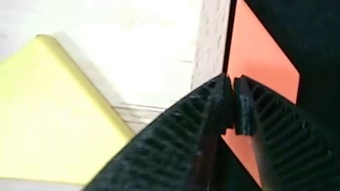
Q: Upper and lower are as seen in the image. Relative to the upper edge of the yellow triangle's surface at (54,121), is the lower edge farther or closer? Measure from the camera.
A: Farther.
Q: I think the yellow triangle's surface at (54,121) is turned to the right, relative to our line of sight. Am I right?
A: No.
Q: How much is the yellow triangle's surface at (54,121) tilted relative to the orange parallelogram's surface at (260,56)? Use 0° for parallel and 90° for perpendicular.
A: 1°.
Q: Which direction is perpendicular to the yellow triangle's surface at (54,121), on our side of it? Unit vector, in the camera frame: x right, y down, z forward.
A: [-0.21, 0.11, -0.97]
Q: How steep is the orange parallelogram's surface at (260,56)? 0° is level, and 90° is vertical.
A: 1°.
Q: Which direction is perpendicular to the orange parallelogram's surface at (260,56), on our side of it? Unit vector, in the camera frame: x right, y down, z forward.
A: [-0.21, 0.12, -0.97]
